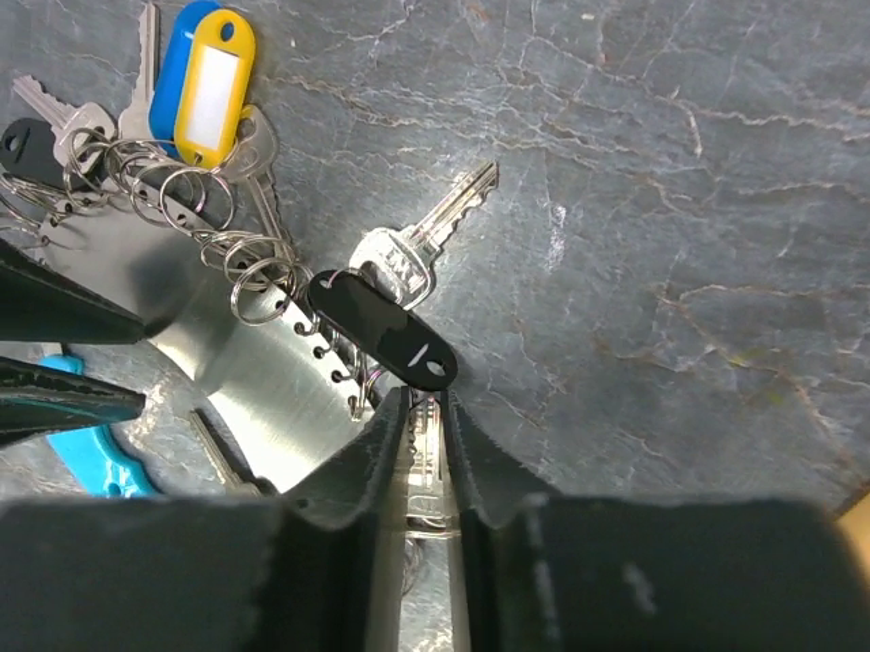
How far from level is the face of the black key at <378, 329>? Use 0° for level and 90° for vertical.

25 deg

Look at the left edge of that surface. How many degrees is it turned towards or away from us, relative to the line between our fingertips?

0 deg

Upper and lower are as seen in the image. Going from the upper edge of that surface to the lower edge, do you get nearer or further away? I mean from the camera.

Nearer

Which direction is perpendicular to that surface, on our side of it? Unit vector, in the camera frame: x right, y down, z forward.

x=0.00, y=-0.18, z=-0.98

